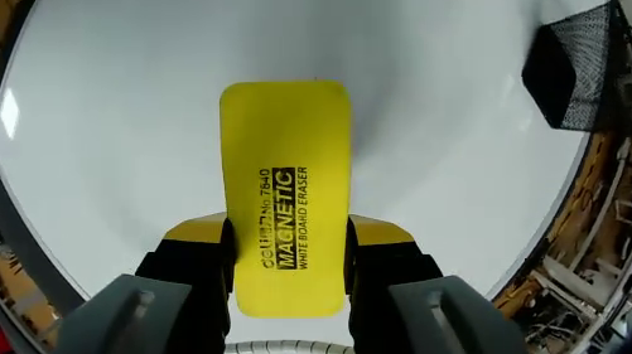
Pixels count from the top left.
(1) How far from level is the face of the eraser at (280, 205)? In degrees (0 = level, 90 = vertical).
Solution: 4°.
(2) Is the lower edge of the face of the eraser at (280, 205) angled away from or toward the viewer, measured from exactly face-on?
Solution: Away.
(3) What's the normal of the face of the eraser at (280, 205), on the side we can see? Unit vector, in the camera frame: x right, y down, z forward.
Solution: (0.09, 0.22, -0.97)
